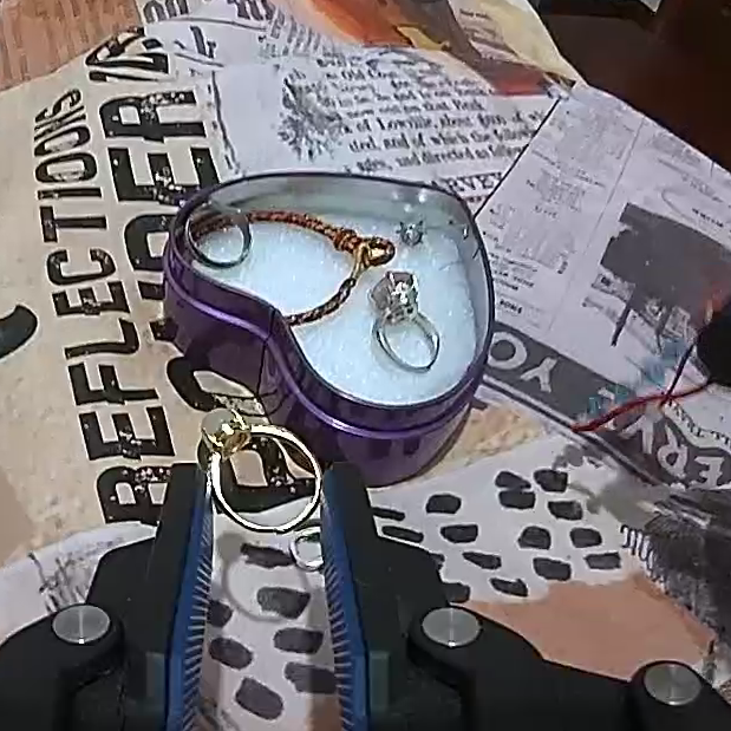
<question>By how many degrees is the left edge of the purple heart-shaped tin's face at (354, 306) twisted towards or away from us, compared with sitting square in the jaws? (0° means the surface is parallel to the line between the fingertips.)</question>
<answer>Towards us by 1 degree.</answer>
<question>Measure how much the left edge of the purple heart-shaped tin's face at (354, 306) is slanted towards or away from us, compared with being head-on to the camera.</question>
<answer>Towards us by 9 degrees.</answer>
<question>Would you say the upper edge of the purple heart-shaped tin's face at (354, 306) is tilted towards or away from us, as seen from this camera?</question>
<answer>Away from us.</answer>
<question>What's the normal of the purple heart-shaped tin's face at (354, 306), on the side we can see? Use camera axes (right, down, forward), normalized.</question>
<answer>(0.12, -0.64, -0.76)</answer>
